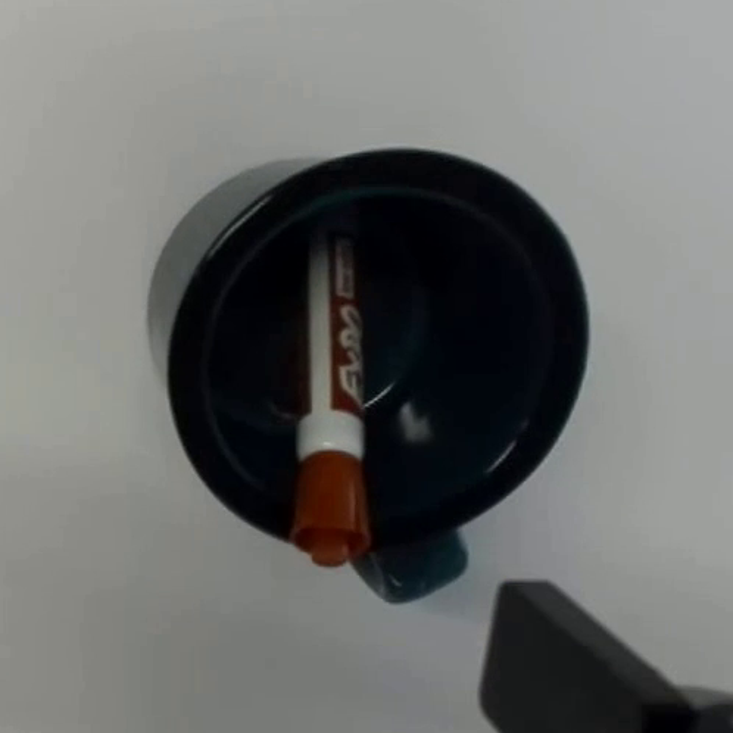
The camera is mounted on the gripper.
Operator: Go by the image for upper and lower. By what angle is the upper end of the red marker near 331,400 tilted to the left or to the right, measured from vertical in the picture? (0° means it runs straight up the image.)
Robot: 0 degrees.
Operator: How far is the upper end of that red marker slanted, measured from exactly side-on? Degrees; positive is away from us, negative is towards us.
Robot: 34
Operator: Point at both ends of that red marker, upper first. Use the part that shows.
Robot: 331,231 and 330,565
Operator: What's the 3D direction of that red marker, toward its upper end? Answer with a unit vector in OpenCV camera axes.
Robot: x=-0.03, y=-0.82, z=0.57
